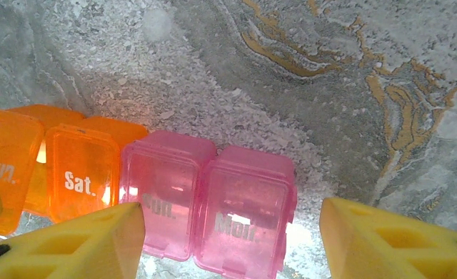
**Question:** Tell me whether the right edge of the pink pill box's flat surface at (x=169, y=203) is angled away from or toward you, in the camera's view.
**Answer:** toward

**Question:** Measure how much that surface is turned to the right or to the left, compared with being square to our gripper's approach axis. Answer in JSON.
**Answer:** {"direction": "left", "degrees": 15}

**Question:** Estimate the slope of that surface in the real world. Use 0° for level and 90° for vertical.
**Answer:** 1°

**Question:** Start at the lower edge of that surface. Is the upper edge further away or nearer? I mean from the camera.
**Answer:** nearer

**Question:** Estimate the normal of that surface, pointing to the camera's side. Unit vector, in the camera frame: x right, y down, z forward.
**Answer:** x=-0.25, y=0.28, z=-0.93

